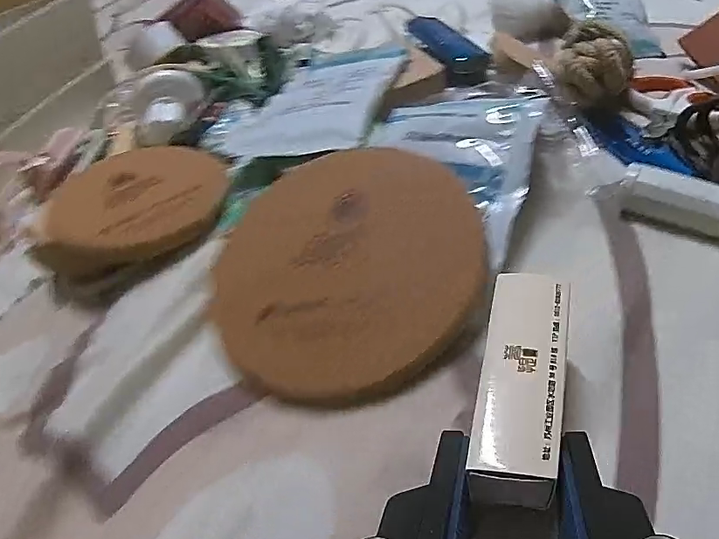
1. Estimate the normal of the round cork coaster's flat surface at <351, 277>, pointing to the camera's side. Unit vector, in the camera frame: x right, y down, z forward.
(-0.35, -0.54, -0.76)
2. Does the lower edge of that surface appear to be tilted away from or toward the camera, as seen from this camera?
toward the camera
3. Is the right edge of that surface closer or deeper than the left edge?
closer
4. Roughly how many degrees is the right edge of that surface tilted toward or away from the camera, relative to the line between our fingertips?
7° toward the camera
